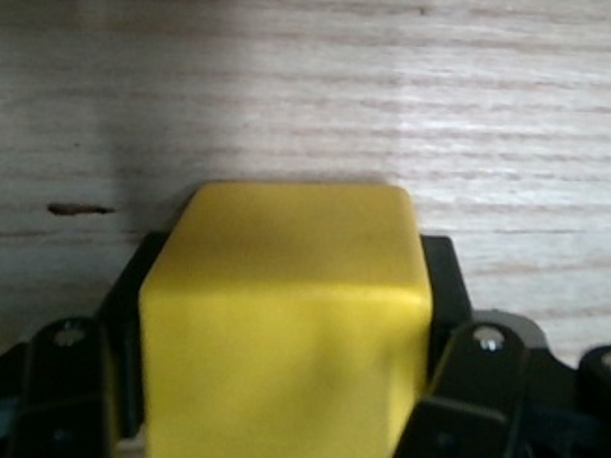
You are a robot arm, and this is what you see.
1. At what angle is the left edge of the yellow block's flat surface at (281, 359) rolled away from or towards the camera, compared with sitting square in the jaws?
towards by 1 degree
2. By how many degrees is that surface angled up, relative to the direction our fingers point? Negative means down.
-1
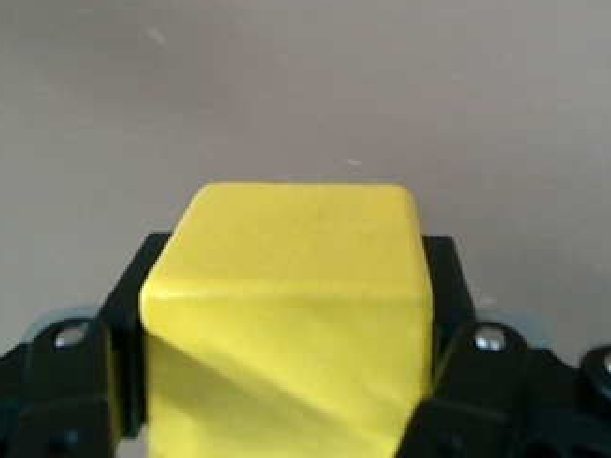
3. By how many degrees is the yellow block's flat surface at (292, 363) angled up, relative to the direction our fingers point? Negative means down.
-6
